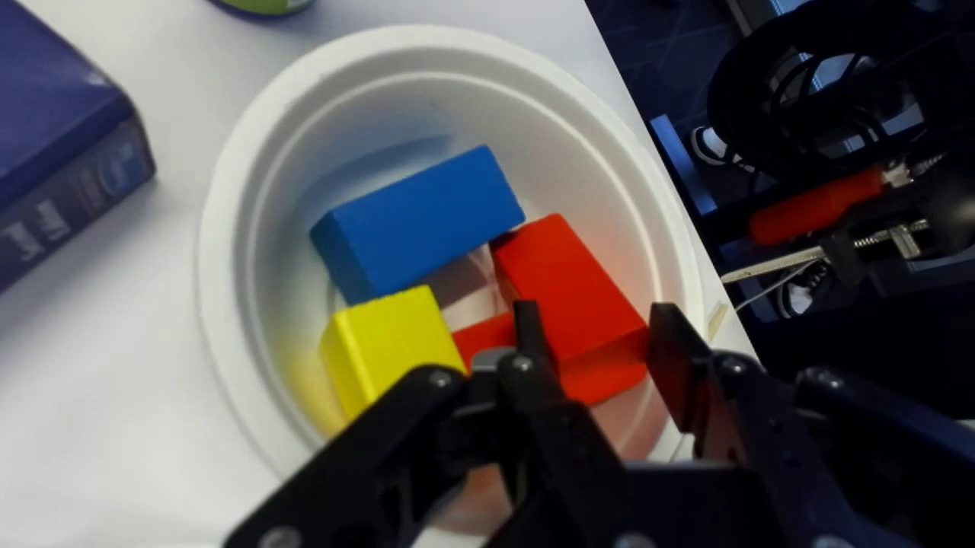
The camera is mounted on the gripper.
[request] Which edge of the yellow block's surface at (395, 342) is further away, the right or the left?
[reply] Right
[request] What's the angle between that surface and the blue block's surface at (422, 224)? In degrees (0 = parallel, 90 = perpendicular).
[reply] 10°
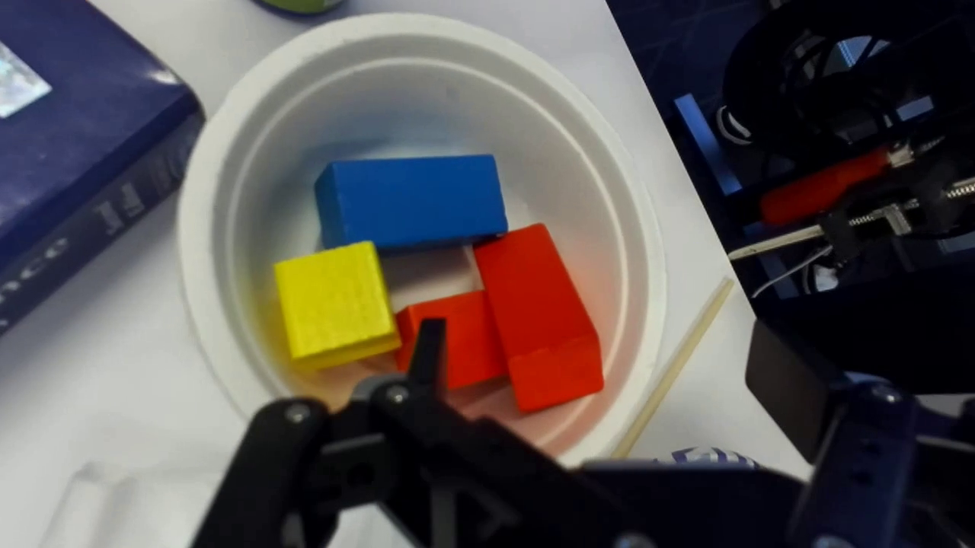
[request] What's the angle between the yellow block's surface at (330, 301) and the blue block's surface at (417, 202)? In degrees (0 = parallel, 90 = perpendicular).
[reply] 14°
